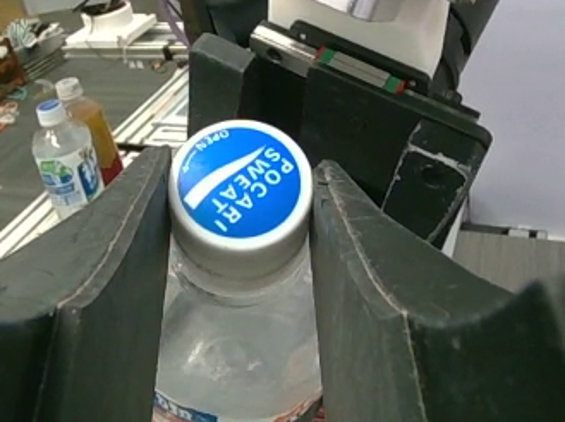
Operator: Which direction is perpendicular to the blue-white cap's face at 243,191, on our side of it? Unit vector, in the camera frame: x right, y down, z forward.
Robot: (0.04, -0.32, -0.95)
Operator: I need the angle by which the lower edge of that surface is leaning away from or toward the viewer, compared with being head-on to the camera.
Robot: 20° toward.
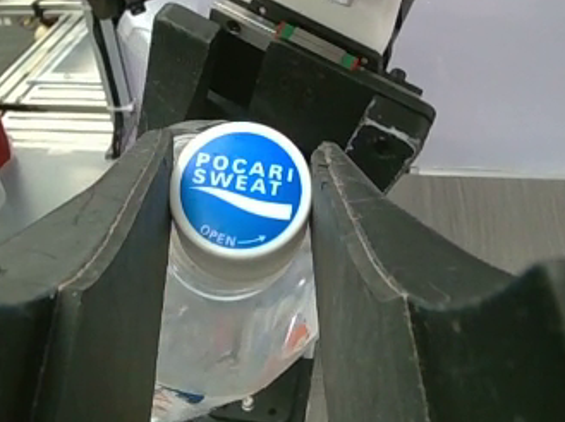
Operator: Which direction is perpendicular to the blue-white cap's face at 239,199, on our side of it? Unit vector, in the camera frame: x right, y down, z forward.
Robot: (0.09, -0.18, -0.98)
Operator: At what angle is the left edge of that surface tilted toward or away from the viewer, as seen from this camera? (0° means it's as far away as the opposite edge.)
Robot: 2° toward.
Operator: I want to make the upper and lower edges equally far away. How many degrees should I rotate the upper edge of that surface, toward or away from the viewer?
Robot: Turn it 11° toward the viewer.
